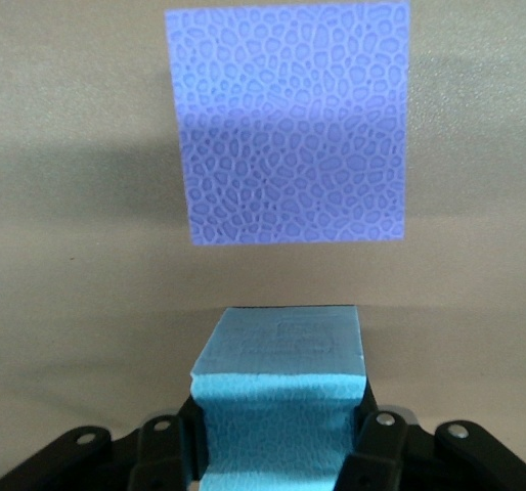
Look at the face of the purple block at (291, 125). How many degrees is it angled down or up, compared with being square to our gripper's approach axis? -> Down by 13 degrees
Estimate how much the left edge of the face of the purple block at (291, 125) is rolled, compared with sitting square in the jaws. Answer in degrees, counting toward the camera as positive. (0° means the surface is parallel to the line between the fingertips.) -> -3
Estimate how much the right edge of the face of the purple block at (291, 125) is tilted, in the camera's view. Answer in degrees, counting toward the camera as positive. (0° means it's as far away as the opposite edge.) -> 5
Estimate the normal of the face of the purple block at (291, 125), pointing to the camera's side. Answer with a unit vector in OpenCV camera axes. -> [-0.16, 0.33, -0.93]
